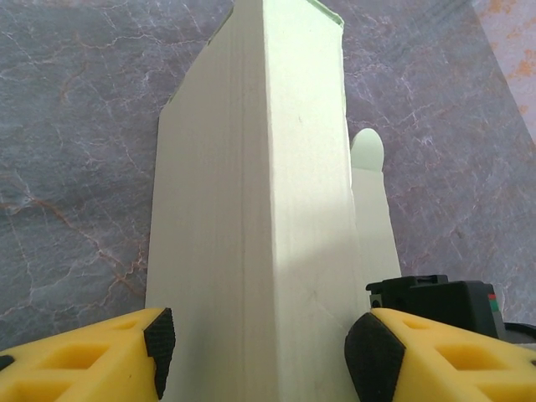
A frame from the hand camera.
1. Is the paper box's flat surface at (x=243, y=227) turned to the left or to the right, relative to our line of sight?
left
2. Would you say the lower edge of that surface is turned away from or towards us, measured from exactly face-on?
towards
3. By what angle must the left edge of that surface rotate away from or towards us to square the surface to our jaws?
turn it 52° towards us
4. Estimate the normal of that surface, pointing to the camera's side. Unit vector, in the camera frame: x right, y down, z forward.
[-0.80, -0.15, -0.58]
